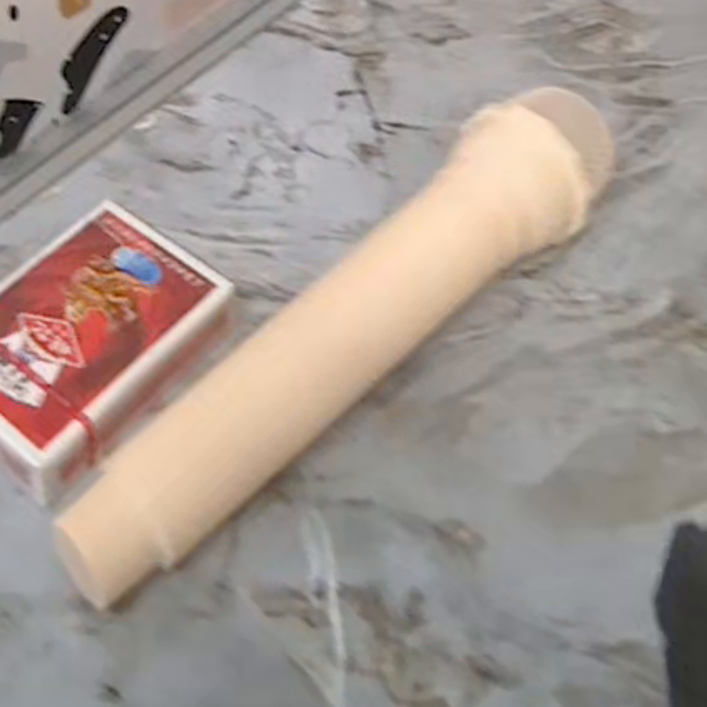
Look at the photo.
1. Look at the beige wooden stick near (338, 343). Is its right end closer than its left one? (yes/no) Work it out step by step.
Ends: right (595, 109); left (74, 582)
Axis, left to right (right, down, forward): (0.67, -0.57, 0.48)
Result: no
